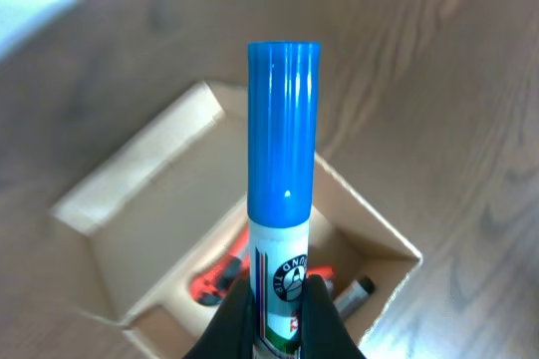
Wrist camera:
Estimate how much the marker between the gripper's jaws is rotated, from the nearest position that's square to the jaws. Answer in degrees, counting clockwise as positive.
0
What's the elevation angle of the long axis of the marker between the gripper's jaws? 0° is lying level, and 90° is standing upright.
28 degrees
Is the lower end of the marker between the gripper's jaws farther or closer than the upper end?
farther
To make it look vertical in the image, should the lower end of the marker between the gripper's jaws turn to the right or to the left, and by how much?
turn it right by 1 degree
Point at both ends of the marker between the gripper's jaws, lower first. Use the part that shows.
274,357 and 282,42
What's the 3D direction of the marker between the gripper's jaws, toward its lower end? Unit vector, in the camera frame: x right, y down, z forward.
(-0.02, 0.96, 0.27)
